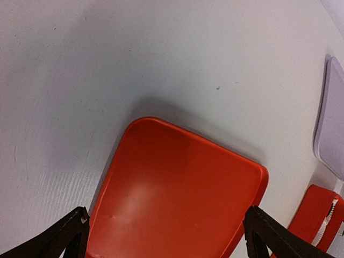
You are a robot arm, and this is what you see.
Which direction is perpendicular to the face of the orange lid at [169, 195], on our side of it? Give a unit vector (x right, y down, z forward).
(0.31, 0.09, -0.95)
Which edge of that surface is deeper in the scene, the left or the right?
right
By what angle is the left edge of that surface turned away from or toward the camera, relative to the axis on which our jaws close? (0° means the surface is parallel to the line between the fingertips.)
toward by 16°
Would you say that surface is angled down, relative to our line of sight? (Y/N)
Y
